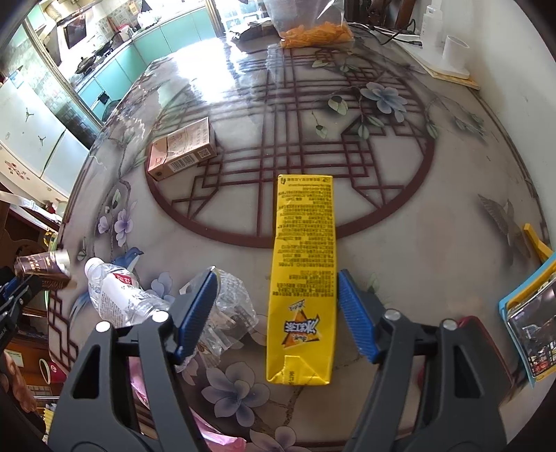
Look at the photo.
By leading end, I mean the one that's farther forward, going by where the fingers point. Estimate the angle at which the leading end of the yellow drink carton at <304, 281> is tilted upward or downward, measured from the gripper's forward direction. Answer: 54° upward.
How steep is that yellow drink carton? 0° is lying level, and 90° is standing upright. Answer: 2°.
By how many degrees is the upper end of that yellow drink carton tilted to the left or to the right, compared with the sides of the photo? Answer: 2° to the right.
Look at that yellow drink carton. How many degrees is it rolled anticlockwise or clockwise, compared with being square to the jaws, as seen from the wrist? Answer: 4° clockwise.
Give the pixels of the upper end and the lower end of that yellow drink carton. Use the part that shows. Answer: <305, 174> and <297, 385>
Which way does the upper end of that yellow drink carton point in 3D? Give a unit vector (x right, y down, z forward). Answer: x=0.06, y=-0.94, z=0.32
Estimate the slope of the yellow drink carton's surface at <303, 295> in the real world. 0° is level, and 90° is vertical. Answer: 2°.
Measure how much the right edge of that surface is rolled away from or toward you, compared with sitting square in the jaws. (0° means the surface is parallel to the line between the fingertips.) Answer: 9° toward me.
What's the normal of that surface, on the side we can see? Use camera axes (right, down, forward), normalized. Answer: x=-0.15, y=-0.33, z=-0.93
